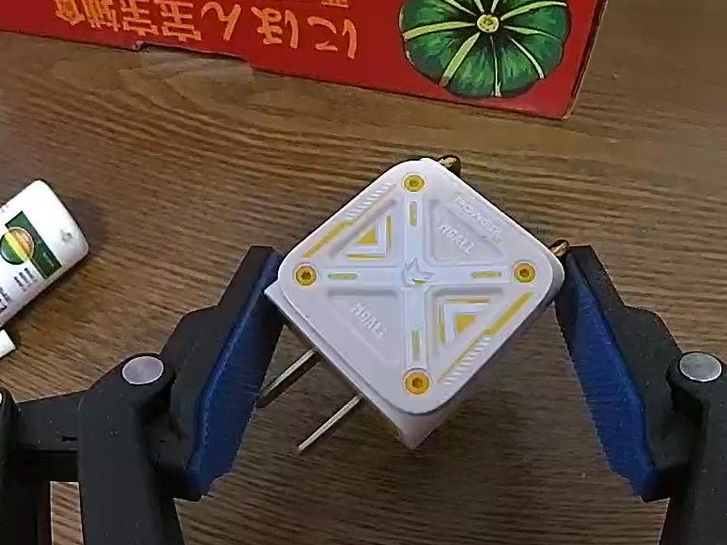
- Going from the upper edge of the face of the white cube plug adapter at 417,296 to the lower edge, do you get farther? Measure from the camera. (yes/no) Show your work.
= Normal (right, down, forward): [-0.08, -0.38, -0.92]
Result: no
